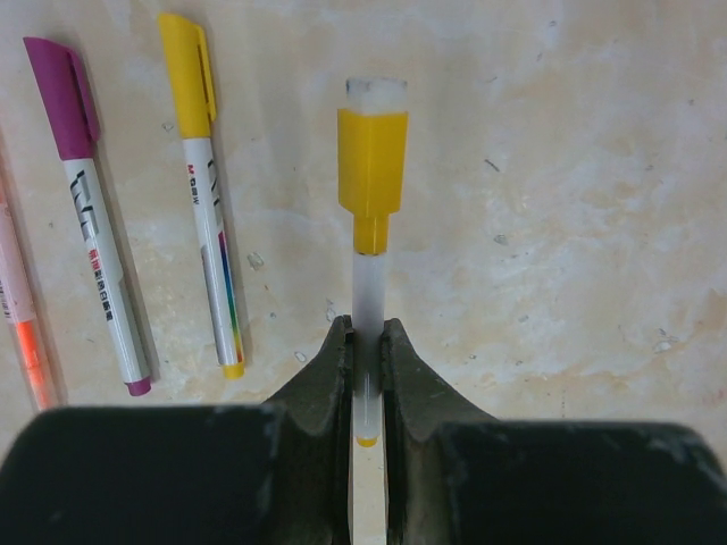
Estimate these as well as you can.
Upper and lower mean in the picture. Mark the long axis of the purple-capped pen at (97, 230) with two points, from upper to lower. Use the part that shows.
(50, 38) and (138, 395)
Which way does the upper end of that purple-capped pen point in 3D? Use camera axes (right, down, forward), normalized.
(-0.09, -0.96, -0.25)
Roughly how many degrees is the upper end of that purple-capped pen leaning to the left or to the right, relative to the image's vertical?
14° to the left
